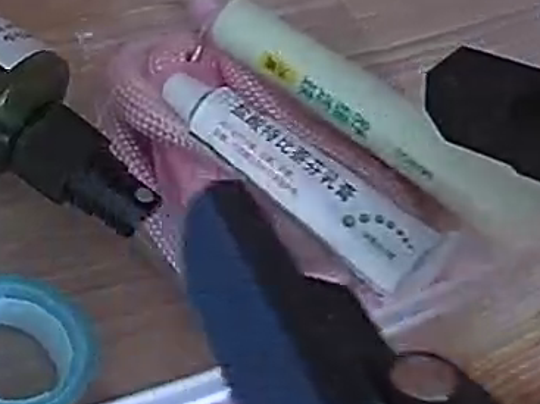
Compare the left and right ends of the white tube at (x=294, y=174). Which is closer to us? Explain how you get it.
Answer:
Ends: right (x=419, y=271); left (x=168, y=78)
Axis, left to right (right, down, forward): (0.74, 0.59, -0.33)
Result: Right.
